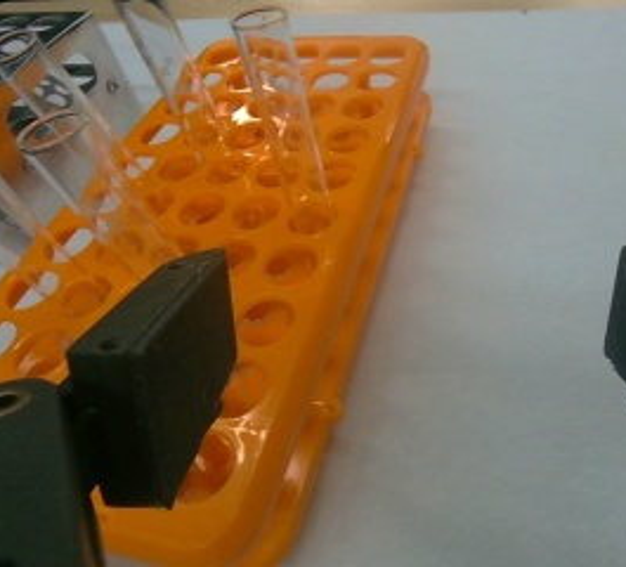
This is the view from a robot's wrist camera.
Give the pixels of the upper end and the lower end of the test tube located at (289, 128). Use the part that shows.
(256, 9) and (317, 232)

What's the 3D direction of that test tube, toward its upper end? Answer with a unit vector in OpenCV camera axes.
(-0.21, -0.66, -0.72)

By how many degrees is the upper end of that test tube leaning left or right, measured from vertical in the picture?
Left by 15°.

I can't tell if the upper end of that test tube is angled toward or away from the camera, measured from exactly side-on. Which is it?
Toward the camera.

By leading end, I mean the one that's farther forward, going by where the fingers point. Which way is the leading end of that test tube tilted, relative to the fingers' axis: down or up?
Down.

